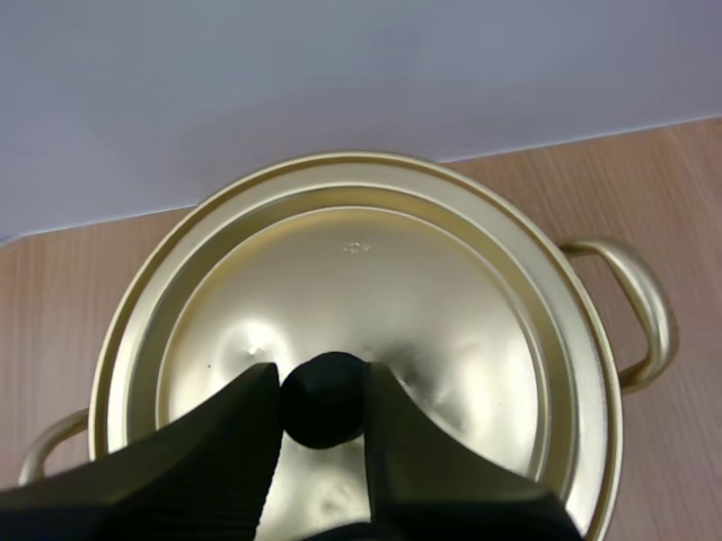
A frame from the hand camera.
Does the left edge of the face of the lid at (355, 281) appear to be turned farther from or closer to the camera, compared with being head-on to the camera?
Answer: Farther
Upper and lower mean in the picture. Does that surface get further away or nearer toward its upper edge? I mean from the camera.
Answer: Further away
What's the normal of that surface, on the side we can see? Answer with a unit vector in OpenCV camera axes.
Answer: [-0.14, -0.20, -0.97]
